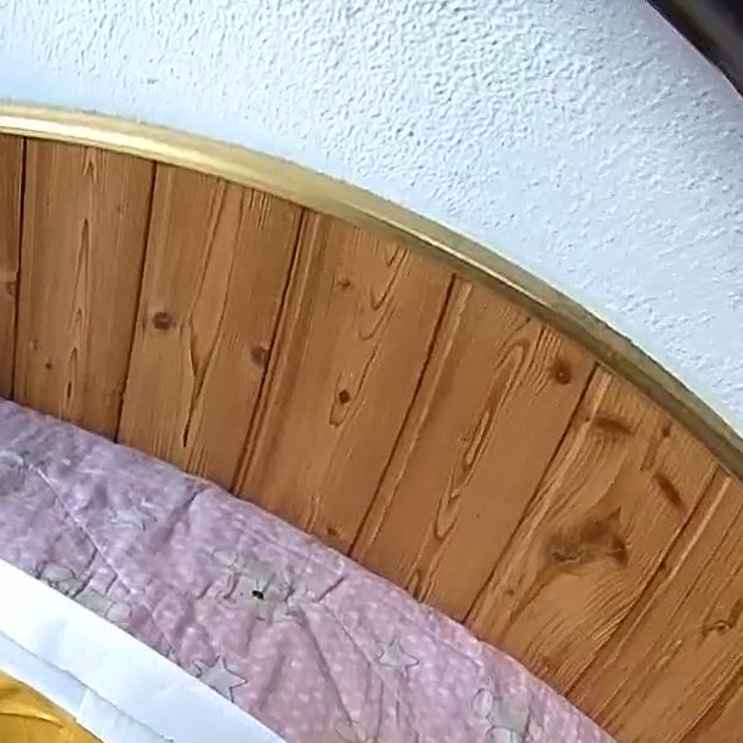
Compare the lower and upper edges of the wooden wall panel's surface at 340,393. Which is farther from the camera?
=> Lower
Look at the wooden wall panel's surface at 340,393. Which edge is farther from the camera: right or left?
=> Left
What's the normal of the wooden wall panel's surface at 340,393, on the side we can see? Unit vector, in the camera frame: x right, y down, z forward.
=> x=-0.17, y=0.22, z=-0.96
